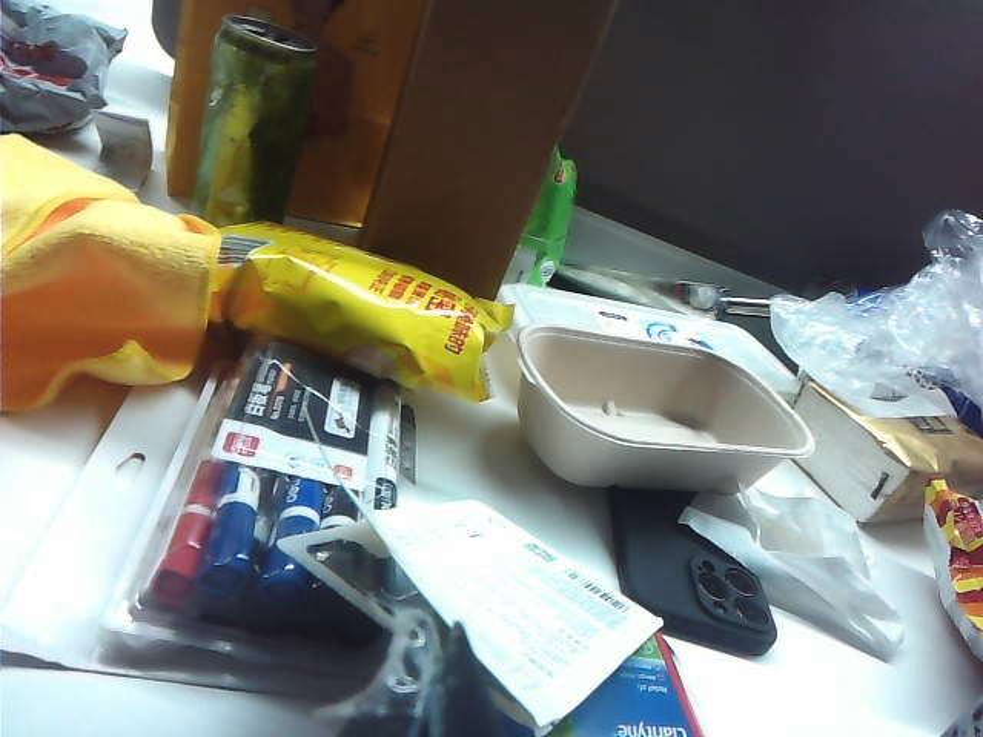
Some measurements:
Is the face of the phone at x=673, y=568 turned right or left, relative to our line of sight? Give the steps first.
Normal (right, down, forward): (0.29, -0.81, -0.50)
Result: right
